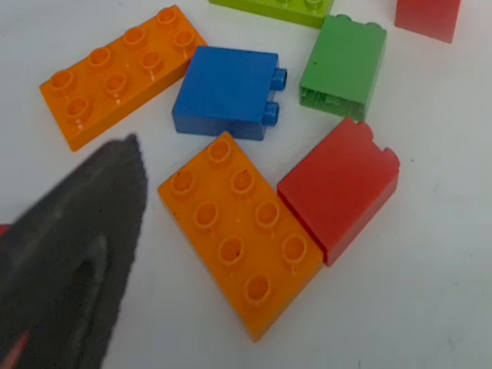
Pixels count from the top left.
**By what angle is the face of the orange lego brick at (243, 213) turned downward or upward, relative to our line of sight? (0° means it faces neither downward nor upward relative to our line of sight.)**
upward by 21°

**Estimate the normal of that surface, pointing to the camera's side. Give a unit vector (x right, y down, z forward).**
[-0.16, -0.38, -0.91]

